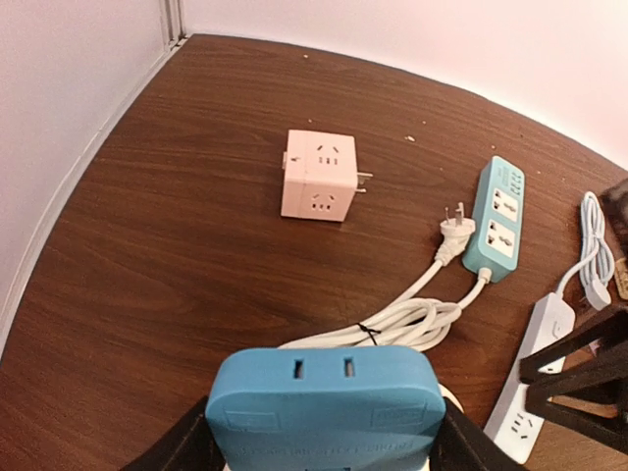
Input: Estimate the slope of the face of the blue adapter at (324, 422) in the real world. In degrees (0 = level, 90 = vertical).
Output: 46 degrees
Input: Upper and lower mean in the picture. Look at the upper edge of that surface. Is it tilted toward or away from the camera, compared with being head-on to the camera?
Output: toward
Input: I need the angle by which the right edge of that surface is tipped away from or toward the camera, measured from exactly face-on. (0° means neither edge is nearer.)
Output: away by 2 degrees
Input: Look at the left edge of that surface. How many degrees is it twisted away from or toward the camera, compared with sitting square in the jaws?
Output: toward by 2 degrees
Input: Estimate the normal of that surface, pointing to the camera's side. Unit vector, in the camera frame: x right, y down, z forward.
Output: [0.00, 0.28, -0.96]
